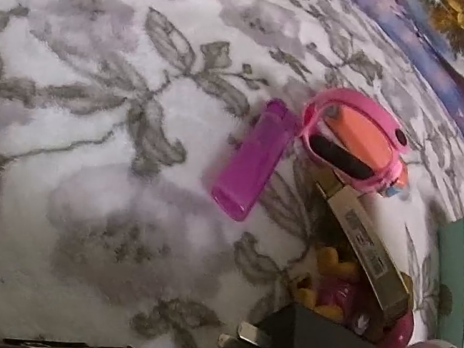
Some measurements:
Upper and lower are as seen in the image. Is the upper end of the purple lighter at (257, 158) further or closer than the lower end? further
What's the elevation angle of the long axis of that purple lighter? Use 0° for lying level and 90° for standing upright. 1 deg
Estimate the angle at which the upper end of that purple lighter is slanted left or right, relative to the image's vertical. 32 deg right
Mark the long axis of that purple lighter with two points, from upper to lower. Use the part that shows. (288, 105) and (222, 211)
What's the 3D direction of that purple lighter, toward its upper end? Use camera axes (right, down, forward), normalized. (0.44, -0.60, 0.67)
